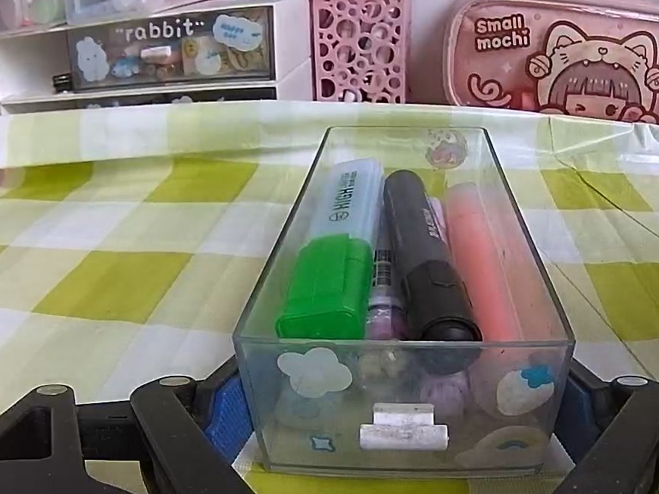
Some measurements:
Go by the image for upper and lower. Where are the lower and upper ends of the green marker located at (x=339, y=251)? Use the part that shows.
(x=316, y=348) and (x=362, y=155)
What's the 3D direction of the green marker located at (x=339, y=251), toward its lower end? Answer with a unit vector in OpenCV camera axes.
[-0.14, 0.49, -0.86]
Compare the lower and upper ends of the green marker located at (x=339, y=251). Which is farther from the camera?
upper
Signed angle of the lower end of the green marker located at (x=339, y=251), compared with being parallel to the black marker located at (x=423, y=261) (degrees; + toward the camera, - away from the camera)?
-4
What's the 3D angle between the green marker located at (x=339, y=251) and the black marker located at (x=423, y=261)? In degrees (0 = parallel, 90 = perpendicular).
8 deg
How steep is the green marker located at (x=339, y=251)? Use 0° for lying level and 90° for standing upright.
1 deg
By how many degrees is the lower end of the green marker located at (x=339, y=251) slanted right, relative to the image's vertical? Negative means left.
-14
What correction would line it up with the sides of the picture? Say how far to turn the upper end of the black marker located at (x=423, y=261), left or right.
turn it right by 16 deg
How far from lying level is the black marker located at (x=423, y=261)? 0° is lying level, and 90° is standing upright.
2 deg
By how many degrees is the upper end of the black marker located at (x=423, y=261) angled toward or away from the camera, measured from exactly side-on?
away by 64 deg
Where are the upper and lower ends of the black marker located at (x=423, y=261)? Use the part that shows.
(x=397, y=171) and (x=448, y=350)
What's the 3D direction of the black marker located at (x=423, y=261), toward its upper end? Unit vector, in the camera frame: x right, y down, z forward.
[0.02, -0.44, 0.90]
